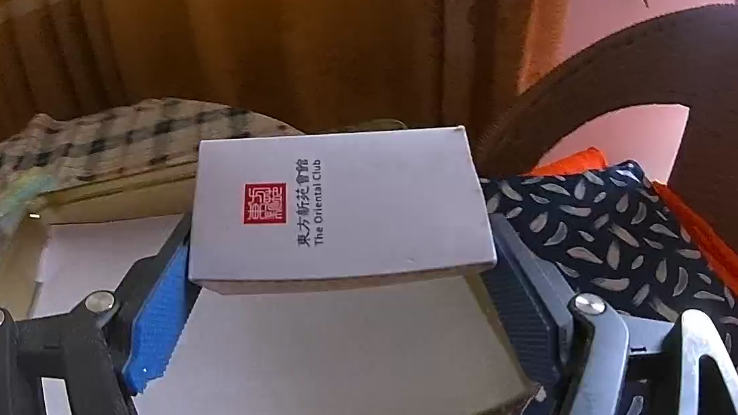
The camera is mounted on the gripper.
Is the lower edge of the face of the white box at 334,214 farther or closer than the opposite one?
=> closer
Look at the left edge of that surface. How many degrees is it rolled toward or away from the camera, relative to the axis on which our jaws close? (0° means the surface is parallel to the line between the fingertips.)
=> 2 degrees away
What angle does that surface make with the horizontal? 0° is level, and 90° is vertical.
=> 25 degrees
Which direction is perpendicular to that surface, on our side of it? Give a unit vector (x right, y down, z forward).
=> [0.04, -0.37, -0.93]
